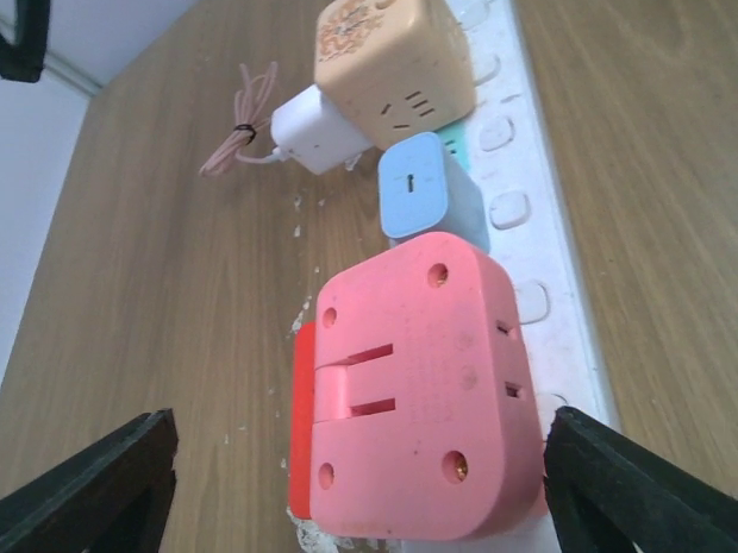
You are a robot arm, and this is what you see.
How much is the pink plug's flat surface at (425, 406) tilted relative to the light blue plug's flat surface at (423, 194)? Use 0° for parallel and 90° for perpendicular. 11 degrees
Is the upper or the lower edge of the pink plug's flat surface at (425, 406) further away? upper
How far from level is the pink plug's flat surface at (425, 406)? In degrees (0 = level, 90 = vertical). 9 degrees
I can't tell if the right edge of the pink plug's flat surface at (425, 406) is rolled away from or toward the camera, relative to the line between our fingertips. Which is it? toward
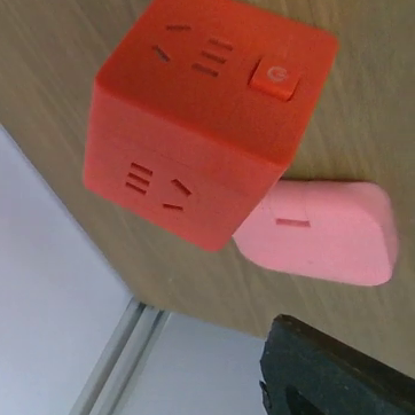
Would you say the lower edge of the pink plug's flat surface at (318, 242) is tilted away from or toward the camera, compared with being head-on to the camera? away
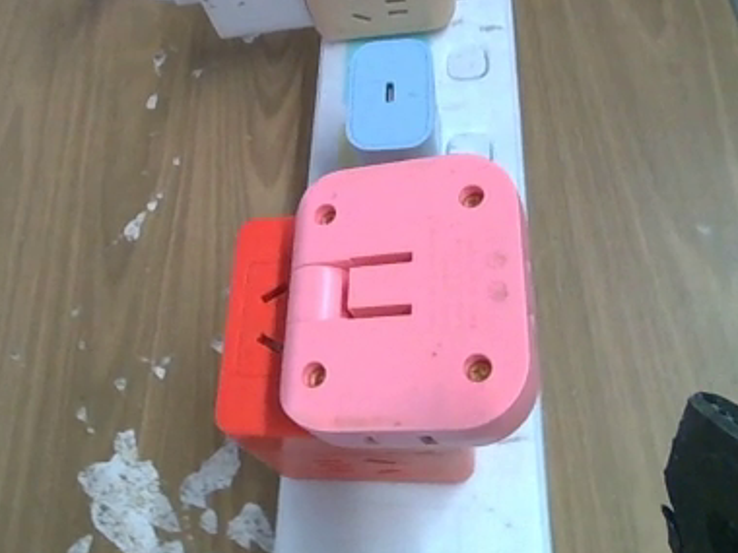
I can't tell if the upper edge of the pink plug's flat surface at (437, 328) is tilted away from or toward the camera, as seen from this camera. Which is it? away
